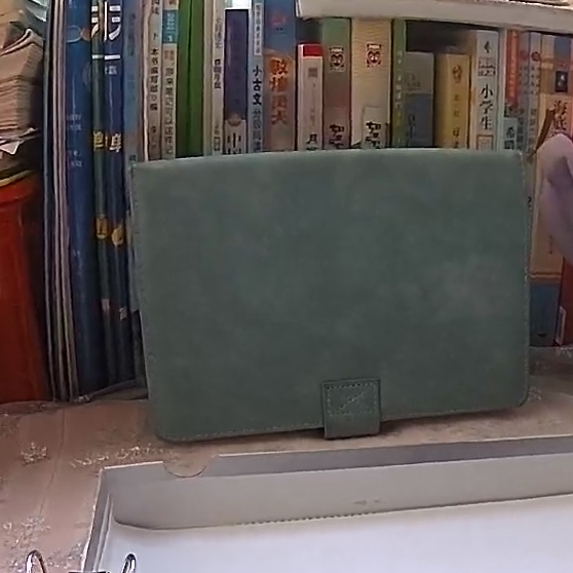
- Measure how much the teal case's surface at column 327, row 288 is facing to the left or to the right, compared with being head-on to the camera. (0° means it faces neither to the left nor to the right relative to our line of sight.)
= right by 11 degrees
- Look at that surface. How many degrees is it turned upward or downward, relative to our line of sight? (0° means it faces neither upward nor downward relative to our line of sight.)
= down by 4 degrees
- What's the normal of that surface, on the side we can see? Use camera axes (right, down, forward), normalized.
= x=0.15, y=0.06, z=-0.99
